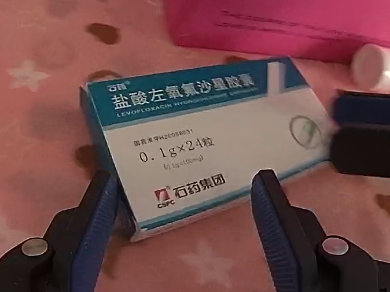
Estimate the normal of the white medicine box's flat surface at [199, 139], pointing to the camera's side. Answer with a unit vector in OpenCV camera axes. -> [0.34, -0.43, -0.84]
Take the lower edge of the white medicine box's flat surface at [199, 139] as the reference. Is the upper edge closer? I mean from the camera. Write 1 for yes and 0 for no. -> 0
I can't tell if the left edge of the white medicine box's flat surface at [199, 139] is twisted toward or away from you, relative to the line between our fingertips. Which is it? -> toward
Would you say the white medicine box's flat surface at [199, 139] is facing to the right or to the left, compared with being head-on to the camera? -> right
